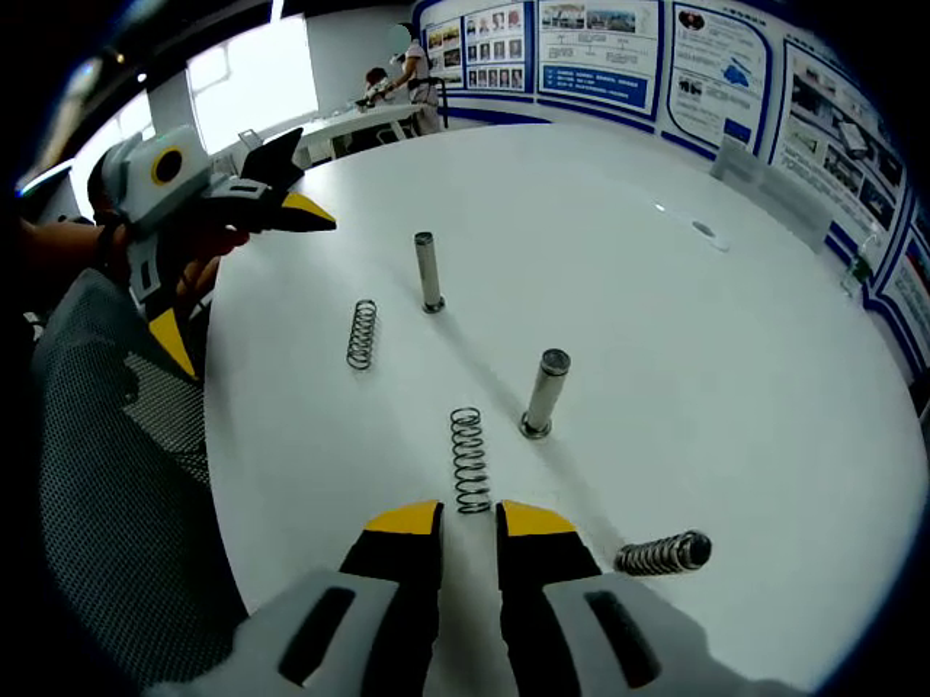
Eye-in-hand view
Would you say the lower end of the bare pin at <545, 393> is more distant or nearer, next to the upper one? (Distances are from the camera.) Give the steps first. Ends: lower <530, 437>; upper <559, 349>
Axis, upper to lower (right, down, forward): (0.04, 0.64, 0.77)
Result: More distant.
